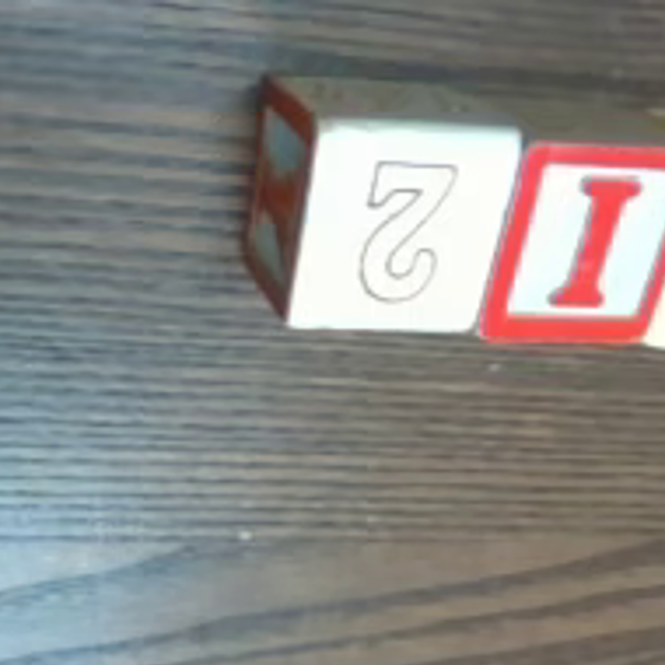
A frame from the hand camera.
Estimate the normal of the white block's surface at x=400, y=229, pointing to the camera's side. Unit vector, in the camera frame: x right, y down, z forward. (0.29, 0.39, -0.87)
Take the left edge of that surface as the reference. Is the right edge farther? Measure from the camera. yes
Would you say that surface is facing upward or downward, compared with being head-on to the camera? down
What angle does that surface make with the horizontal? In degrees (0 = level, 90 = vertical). 1°
